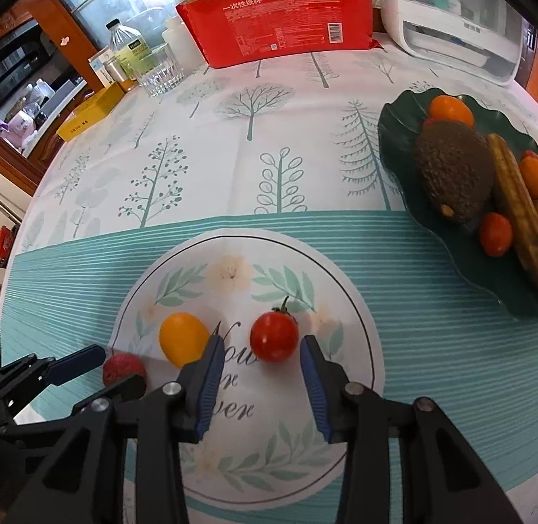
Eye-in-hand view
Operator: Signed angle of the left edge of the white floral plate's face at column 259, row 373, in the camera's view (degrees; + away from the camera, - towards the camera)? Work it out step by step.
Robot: Normal (right, down, forward): [-0.21, -0.37, -0.90]
Result: 14
